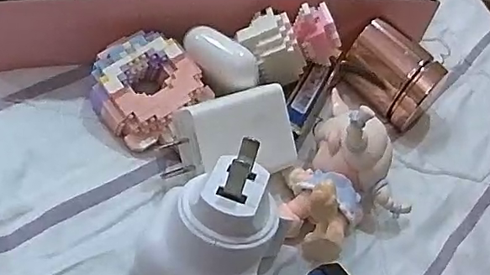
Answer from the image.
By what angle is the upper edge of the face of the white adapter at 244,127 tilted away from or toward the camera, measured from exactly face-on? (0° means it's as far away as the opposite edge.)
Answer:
2 degrees away
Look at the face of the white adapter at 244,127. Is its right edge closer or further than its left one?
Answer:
further
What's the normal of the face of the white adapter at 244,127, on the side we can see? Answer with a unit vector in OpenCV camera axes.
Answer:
(0.52, -0.01, -0.86)
